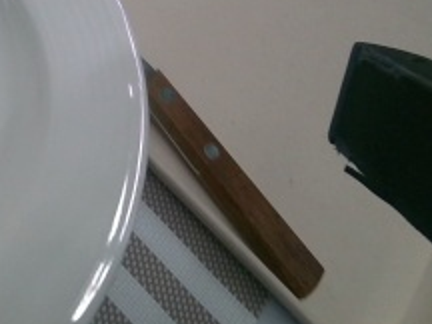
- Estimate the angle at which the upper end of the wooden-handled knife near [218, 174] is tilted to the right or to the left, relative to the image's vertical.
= 38° left
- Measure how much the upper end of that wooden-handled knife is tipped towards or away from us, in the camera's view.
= 9° towards
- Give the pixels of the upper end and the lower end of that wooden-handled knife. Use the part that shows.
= [139, 74] and [311, 293]
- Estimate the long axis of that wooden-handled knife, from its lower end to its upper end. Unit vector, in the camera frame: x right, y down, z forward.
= [-0.60, -0.79, -0.12]
